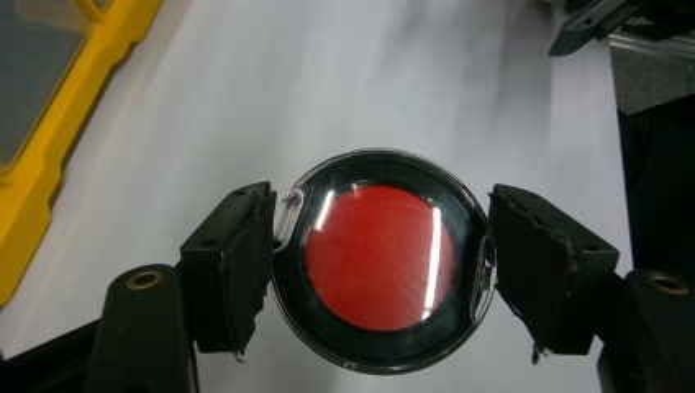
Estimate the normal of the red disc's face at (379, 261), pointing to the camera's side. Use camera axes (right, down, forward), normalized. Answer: [0.03, -0.35, -0.94]
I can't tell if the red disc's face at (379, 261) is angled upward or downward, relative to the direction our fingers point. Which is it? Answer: up
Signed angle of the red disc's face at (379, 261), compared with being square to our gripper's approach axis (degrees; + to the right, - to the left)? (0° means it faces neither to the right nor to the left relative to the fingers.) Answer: 2
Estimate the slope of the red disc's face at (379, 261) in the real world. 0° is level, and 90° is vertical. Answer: 1°
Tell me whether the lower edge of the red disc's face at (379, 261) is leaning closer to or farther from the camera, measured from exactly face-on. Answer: closer
